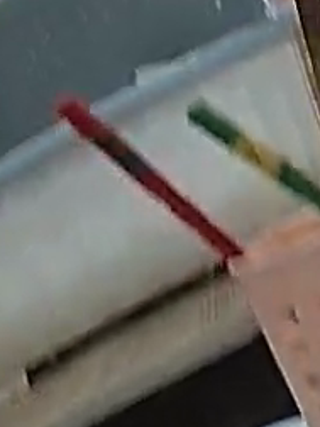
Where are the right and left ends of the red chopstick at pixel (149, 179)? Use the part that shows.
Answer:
(239, 258) and (60, 101)
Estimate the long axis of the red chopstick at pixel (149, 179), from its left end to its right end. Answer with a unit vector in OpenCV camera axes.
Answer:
x=0.75, y=0.65, z=0.12
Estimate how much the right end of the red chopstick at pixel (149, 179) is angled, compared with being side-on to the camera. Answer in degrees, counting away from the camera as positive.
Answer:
5
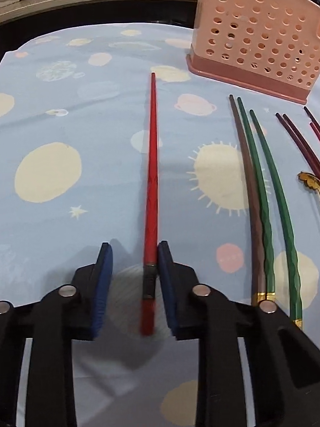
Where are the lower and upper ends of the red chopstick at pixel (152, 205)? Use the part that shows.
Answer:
(146, 336) and (153, 73)
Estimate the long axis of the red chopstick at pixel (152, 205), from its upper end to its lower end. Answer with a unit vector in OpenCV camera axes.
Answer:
x=0.00, y=0.90, z=-0.44
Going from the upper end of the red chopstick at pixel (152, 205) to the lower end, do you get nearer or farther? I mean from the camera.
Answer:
nearer
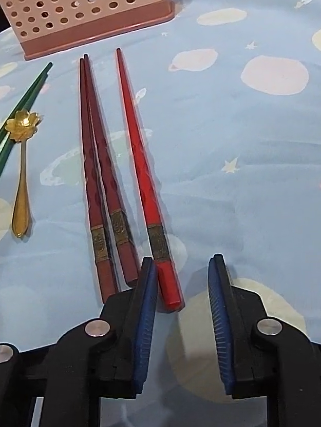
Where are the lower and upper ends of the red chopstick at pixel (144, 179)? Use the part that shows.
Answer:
(175, 310) and (118, 48)
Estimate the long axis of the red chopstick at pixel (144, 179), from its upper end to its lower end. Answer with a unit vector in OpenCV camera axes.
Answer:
x=0.19, y=0.78, z=-0.59
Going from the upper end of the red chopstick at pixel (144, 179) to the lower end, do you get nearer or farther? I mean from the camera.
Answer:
nearer
